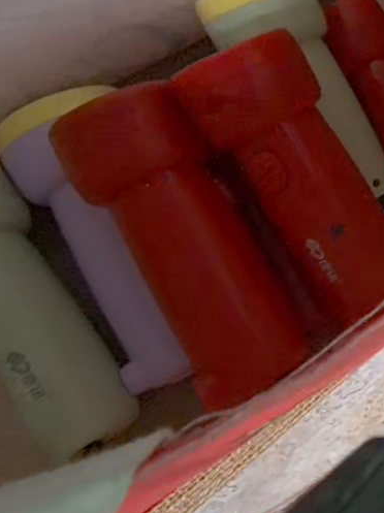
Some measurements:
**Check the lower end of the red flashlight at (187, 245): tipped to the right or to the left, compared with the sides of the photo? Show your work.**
Ends: lower (269, 385); upper (100, 96)
Result: right

